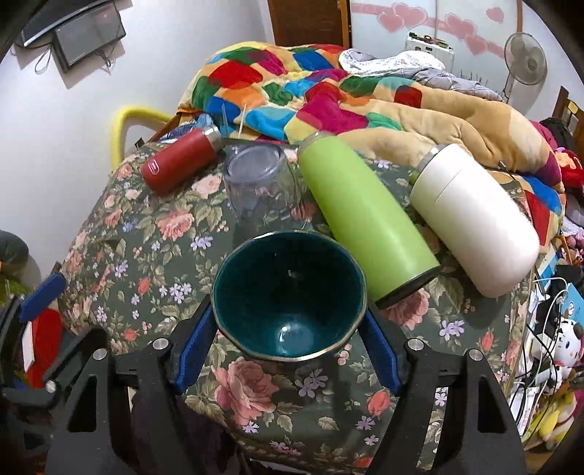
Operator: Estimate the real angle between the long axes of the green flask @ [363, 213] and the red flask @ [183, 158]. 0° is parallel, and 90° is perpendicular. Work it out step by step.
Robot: Ends: upper [305, 139]; lower [413, 292]
Axis, lower to upper (right, down, forward): x=-0.35, y=-0.76, z=0.54
Other ends: right [221, 133]; left [148, 187]
Other axis, left to right: x=0.77, y=-0.61, z=0.19
Result: 72°
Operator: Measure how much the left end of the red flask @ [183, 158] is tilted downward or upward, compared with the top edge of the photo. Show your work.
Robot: Ends: left [148, 187]; right [221, 133]
Result: 37° down
